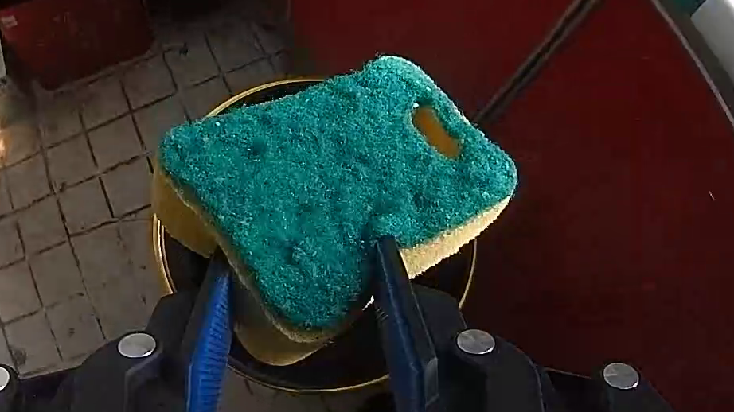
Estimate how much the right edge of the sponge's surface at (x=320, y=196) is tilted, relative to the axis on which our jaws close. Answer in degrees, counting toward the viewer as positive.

-15

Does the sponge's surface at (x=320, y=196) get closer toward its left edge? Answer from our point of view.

Yes

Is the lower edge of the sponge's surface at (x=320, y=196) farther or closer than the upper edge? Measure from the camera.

Closer

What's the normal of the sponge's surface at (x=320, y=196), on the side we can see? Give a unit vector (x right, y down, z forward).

(0.37, -0.51, -0.77)

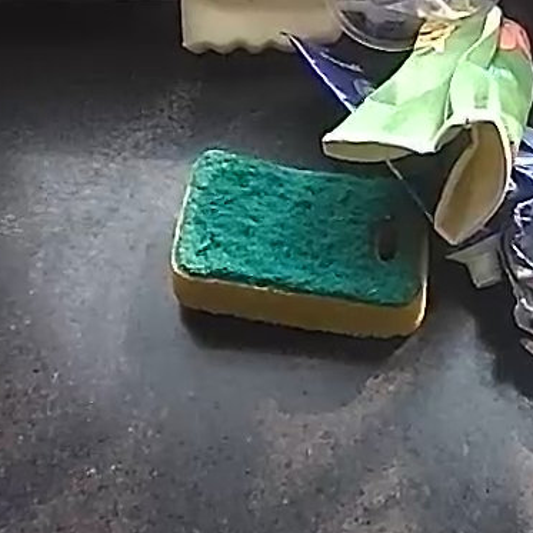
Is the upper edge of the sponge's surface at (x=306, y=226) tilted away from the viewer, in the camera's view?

Yes

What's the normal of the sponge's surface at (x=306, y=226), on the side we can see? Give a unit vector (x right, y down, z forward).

(0.03, -0.54, -0.84)

